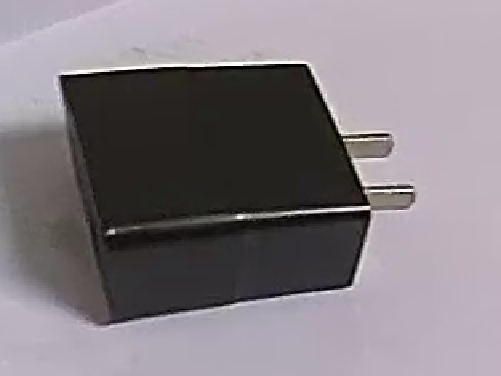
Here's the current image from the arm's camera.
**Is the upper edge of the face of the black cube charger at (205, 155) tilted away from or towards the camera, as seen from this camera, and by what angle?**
40 degrees away

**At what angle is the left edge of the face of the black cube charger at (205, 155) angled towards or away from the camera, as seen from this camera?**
7 degrees towards

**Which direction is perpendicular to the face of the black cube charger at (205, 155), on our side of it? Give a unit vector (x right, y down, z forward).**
(0.14, -0.62, -0.77)

